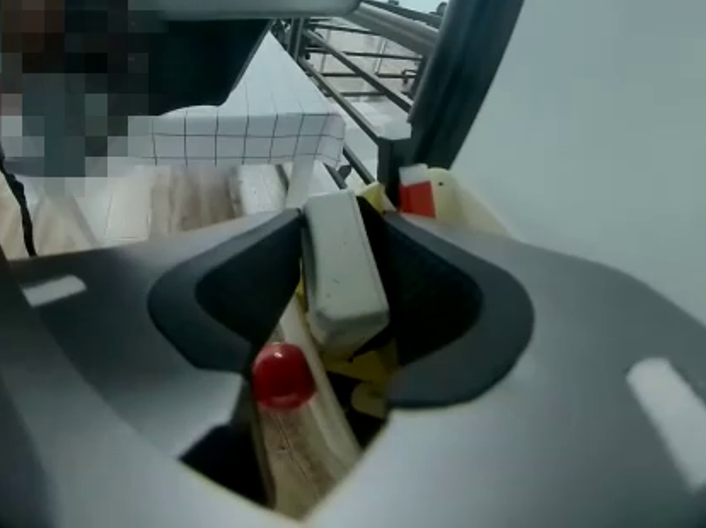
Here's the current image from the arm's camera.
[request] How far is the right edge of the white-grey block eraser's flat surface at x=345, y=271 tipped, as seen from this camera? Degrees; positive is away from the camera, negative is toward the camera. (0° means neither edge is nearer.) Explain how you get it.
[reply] Normal (right, down, forward): [0.10, -0.25, -0.96]
Result: 4
